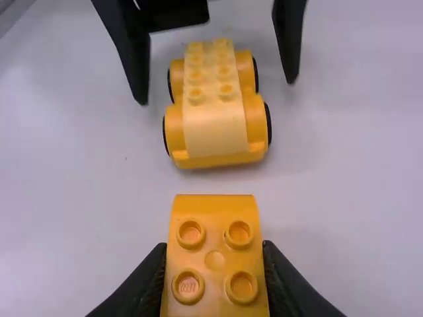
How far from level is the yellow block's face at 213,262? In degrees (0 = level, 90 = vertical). 7°
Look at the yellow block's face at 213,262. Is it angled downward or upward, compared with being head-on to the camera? Up
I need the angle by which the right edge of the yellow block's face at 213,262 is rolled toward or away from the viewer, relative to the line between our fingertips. 1° away
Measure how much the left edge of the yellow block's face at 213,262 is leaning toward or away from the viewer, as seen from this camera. 0°
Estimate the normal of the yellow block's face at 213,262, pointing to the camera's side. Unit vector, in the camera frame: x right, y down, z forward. [-0.01, -0.60, -0.80]
